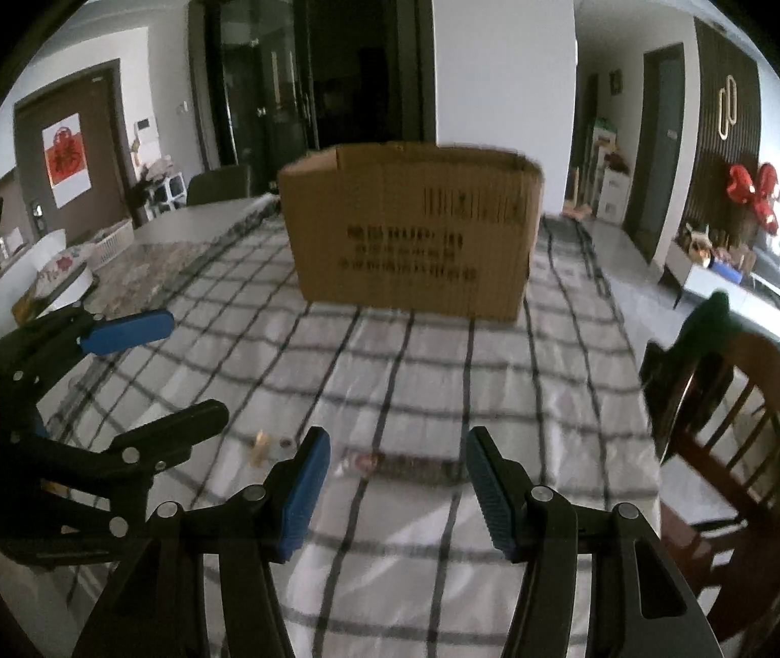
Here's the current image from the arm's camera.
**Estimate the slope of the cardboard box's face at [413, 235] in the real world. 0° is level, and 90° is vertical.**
88 deg

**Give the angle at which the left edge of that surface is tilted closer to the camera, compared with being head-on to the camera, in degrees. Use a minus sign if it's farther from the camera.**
-12

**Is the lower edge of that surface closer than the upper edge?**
No

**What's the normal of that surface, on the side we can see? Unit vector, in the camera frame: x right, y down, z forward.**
[-0.25, 0.66, -0.71]

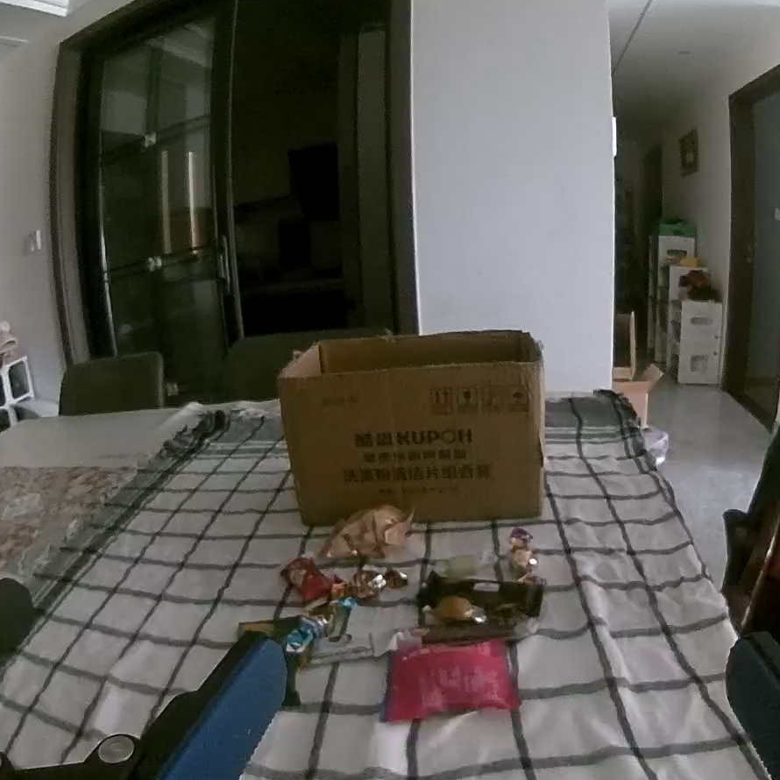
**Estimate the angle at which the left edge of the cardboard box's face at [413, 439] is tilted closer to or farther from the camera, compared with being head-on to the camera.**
Farther by 6 deg

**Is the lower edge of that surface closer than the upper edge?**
No

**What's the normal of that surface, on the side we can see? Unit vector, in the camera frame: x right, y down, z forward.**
[-0.14, 0.31, -0.94]

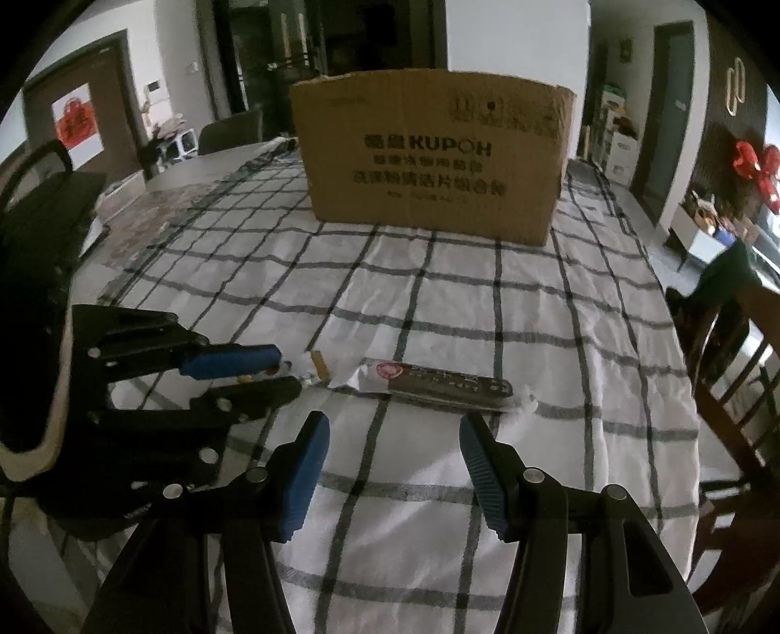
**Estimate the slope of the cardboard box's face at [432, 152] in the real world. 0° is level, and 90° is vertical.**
88 deg

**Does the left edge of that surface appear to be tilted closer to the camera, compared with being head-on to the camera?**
No

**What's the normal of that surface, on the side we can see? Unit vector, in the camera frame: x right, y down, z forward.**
[-0.27, 0.75, -0.61]

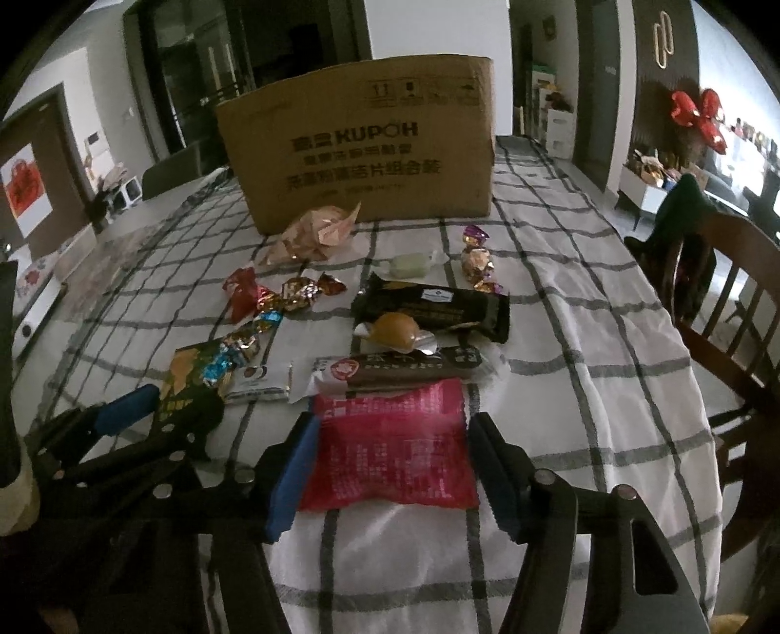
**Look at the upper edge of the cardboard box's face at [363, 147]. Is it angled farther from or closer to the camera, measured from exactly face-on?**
Closer

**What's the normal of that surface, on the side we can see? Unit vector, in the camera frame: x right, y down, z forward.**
[-0.07, 0.75, -0.66]

